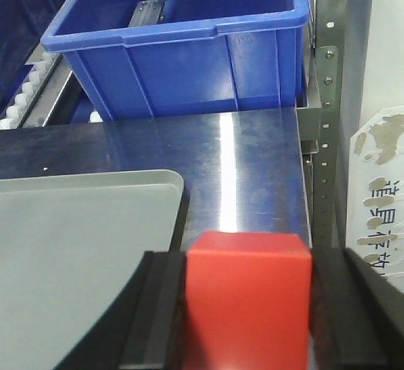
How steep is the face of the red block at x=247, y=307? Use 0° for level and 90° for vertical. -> 55 deg.
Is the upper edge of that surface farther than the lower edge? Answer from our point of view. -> No.
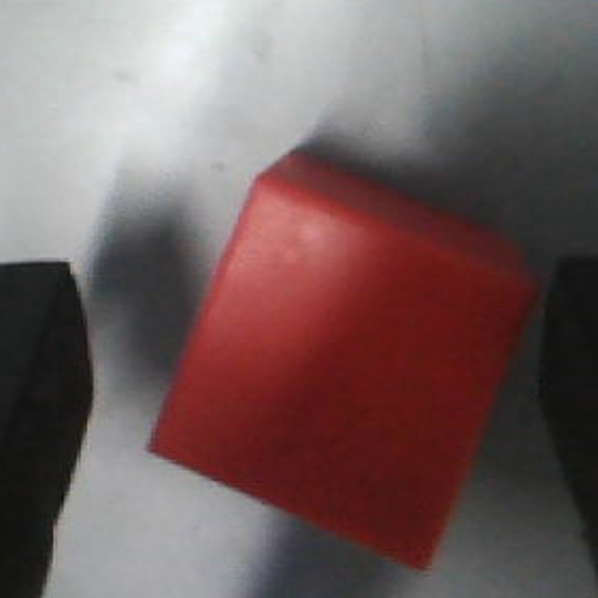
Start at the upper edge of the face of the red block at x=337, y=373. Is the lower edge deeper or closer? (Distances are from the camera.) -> Deeper.
